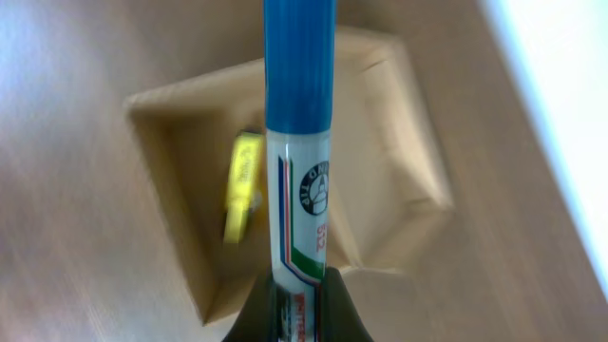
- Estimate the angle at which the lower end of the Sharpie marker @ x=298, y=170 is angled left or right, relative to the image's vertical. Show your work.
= Ends: lower x=298, y=340; upper x=298, y=0
Result: 0 degrees.
